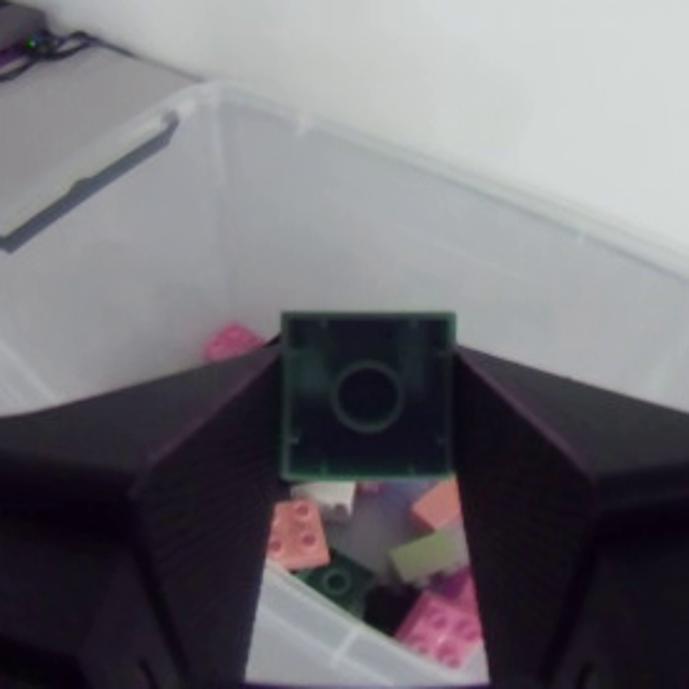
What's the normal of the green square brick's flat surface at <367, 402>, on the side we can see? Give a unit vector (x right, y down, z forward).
[-0.06, 0.10, -0.99]
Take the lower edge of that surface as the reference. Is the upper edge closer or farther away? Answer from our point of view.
closer
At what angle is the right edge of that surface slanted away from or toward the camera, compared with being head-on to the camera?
toward the camera by 1 degree
